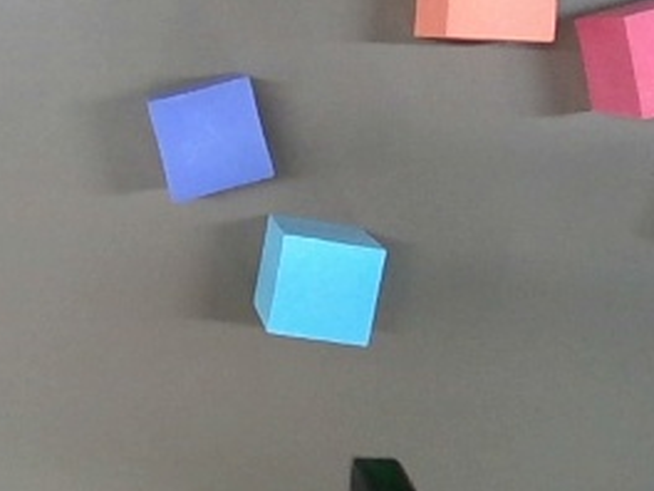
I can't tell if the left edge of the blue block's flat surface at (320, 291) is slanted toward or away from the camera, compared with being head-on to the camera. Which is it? toward
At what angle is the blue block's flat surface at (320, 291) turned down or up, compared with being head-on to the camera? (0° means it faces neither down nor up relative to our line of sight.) down by 16 deg
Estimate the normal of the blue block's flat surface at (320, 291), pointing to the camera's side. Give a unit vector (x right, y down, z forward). [0.19, 0.23, -0.95]
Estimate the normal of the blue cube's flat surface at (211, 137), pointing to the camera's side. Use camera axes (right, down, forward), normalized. [0.20, 0.21, -0.96]
